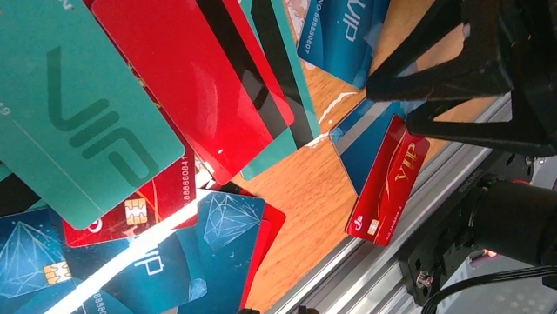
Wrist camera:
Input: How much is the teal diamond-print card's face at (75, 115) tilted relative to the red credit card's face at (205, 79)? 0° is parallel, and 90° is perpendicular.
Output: 3°
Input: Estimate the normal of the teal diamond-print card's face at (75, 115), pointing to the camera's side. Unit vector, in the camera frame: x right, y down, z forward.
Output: x=0.55, y=0.15, z=-0.82
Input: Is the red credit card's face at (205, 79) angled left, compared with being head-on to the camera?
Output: nope
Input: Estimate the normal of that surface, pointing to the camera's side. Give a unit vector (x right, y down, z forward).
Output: x=0.59, y=0.14, z=-0.80
